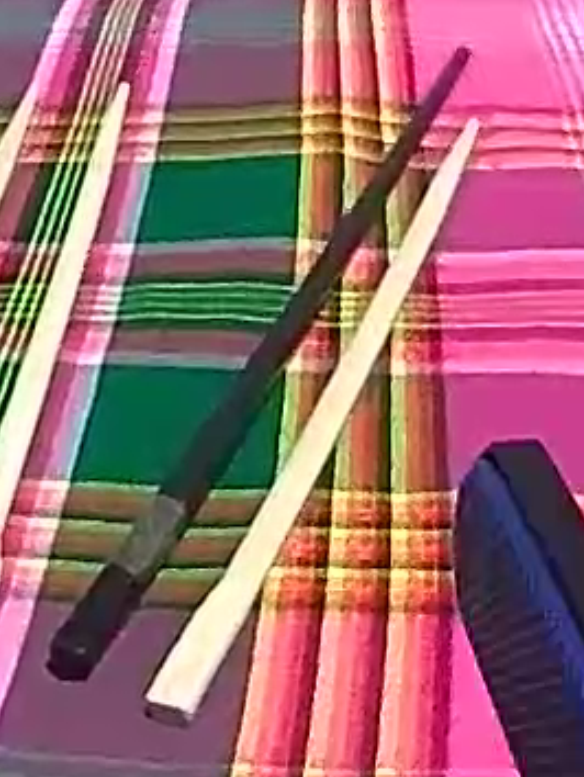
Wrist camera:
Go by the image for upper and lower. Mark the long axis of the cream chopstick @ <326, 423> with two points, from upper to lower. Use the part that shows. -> <476, 121> and <165, 718>
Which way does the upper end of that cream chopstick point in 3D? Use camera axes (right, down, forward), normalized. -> (0.33, -0.59, 0.73)
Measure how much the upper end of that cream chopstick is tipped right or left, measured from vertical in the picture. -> 27° right
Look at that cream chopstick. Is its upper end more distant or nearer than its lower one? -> more distant
